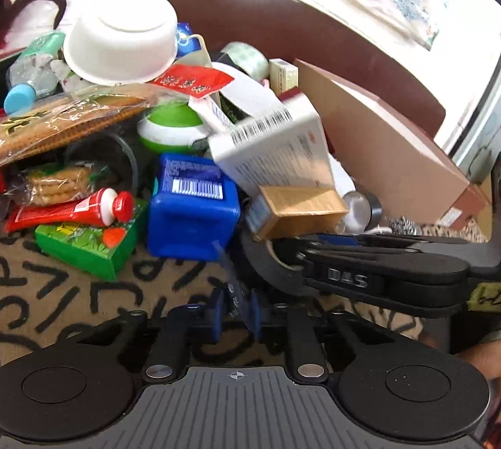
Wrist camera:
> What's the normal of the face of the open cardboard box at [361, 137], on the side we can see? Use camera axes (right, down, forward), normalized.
(-0.88, 0.01, -0.47)
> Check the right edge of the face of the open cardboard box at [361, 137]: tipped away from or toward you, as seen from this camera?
Toward.
